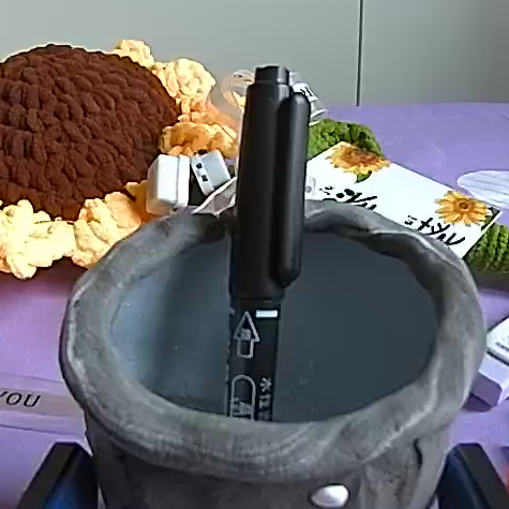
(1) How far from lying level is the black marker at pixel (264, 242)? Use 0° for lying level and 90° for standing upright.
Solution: 71 degrees
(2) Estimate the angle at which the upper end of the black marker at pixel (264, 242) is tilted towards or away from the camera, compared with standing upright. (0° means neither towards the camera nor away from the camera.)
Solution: away from the camera by 18 degrees
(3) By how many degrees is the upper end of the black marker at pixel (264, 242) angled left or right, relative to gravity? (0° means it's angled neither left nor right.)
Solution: right by 6 degrees
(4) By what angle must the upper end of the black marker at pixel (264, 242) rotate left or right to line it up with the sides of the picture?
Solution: turn it left by 6 degrees
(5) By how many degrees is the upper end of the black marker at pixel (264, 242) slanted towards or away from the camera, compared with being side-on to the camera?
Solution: towards the camera by 12 degrees
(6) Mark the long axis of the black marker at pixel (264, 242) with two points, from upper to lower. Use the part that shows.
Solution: (282, 66) and (247, 419)
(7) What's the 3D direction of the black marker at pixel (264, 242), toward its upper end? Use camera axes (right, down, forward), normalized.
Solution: x=0.09, y=-0.97, z=-0.22
